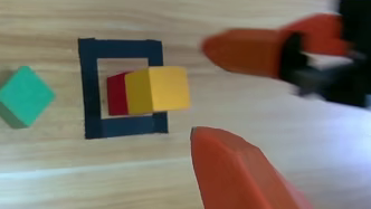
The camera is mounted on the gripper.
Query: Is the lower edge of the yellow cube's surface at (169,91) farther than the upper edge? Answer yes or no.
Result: no
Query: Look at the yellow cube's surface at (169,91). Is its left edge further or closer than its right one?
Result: closer
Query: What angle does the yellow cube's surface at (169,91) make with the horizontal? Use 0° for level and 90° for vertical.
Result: 1 degree
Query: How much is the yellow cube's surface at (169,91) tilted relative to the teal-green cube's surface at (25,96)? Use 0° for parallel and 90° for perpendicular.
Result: 1 degree
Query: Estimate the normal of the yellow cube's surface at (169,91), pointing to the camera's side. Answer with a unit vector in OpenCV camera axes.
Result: [0.61, -0.12, -0.78]
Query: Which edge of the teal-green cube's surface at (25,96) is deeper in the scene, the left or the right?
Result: right
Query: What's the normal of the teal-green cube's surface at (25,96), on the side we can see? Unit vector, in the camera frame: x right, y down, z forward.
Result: [0.62, -0.11, -0.78]
